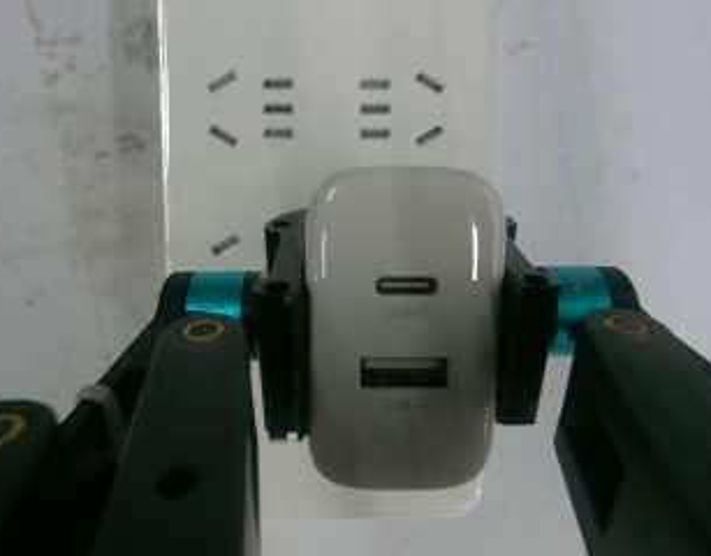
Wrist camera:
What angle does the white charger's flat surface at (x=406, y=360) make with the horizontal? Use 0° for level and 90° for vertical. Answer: 4 degrees.
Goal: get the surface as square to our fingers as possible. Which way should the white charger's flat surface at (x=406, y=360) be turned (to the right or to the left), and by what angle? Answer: Turn it 1 degree to the right.
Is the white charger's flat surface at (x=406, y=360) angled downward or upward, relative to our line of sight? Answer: Downward.
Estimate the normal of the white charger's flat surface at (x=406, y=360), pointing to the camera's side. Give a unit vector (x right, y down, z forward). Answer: x=0.01, y=0.15, z=-0.99
